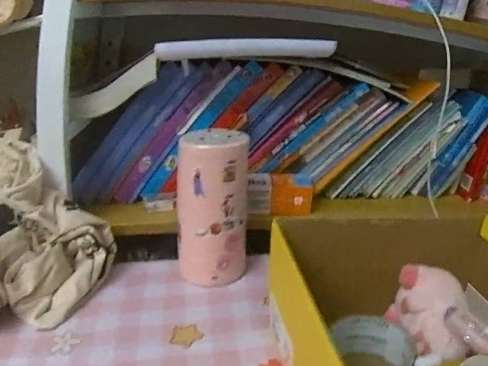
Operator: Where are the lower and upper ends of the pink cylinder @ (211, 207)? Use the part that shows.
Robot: (215, 286) and (213, 129)
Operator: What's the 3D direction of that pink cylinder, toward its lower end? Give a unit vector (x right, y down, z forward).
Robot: (-0.01, 0.95, 0.31)
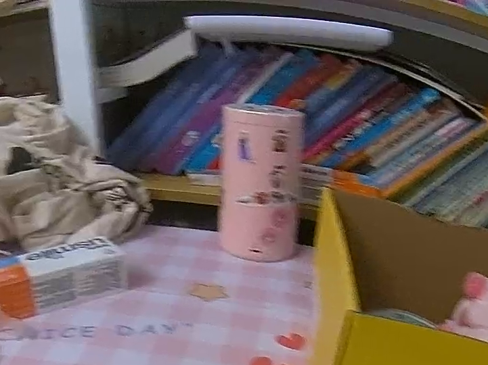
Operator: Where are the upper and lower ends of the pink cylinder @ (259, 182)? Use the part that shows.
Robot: (261, 105) and (256, 260)
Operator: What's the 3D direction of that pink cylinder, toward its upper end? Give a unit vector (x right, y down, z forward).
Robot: (0.05, -0.97, -0.25)
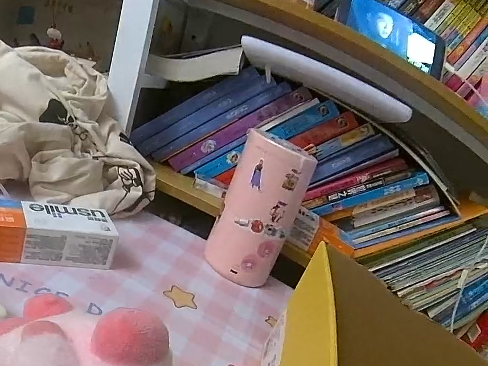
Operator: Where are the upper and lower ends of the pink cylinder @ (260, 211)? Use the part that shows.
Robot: (285, 140) and (231, 280)
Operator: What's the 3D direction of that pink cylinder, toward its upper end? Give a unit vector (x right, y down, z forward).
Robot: (0.35, -0.91, -0.22)
